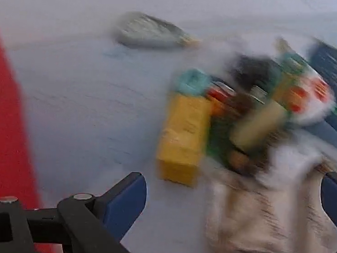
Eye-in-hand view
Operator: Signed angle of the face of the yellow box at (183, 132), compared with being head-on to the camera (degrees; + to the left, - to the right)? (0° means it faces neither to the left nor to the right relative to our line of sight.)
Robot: 1
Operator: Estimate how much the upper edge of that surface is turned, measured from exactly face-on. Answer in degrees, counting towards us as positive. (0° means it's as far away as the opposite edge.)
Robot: -36
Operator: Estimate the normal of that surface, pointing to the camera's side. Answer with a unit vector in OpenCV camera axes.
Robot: [-0.05, -0.61, -0.79]
